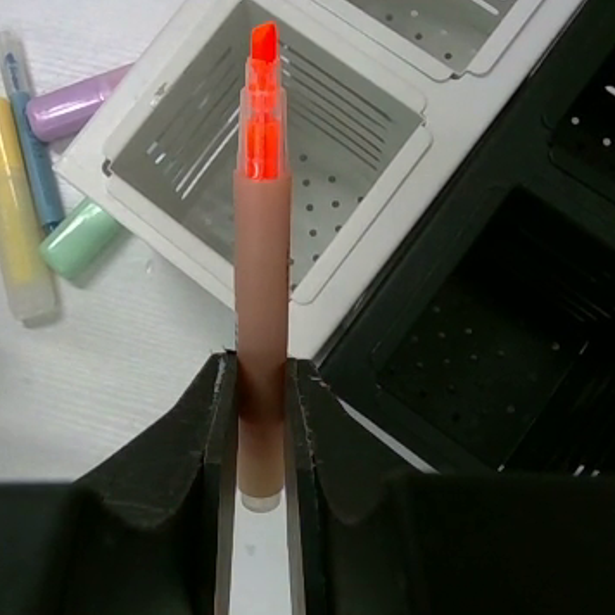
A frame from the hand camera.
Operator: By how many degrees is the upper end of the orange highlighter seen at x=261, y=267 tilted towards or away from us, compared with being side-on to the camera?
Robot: 22 degrees towards
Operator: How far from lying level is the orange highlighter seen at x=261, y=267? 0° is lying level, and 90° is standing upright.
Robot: 28 degrees
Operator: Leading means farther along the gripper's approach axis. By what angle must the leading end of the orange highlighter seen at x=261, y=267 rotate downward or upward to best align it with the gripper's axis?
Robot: turn it 61 degrees down
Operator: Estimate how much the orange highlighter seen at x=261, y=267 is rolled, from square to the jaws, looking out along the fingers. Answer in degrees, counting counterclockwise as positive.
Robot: -1
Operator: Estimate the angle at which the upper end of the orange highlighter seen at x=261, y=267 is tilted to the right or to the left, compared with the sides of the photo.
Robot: 0 degrees
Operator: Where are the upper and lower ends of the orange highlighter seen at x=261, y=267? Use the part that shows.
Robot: x=261, y=23 and x=261, y=510
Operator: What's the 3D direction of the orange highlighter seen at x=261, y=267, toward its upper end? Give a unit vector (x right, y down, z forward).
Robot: [0.03, -0.92, -0.39]
